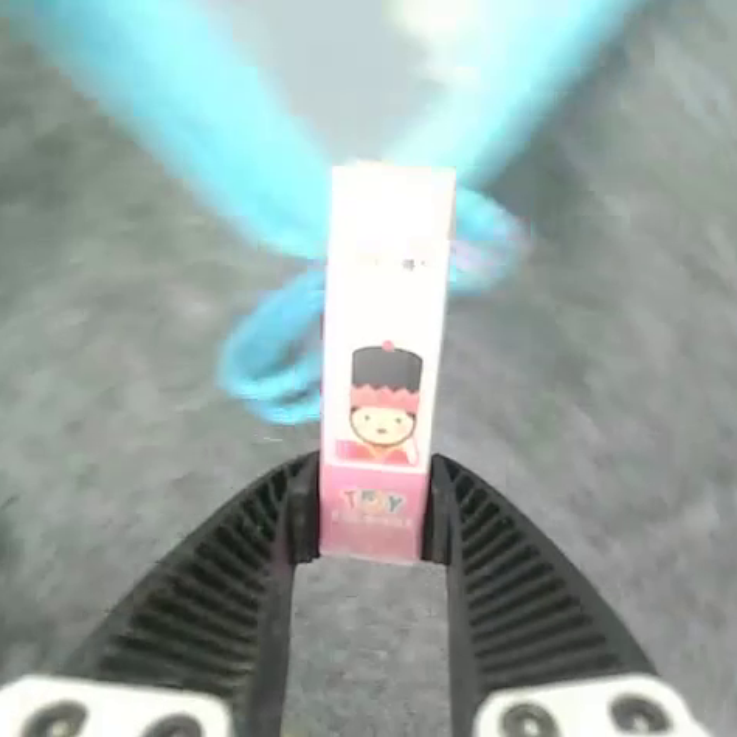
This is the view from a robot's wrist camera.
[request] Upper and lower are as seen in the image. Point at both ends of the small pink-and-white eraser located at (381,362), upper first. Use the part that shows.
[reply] (395,164) and (367,560)
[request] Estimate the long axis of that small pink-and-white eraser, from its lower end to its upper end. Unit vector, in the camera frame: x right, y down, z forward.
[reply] x=0.06, y=-0.94, z=-0.33
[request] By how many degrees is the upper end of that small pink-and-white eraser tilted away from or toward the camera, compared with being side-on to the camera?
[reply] toward the camera by 20°
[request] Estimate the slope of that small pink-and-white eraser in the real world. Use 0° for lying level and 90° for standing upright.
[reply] 7°
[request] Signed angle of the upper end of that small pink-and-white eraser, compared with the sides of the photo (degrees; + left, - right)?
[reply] -4
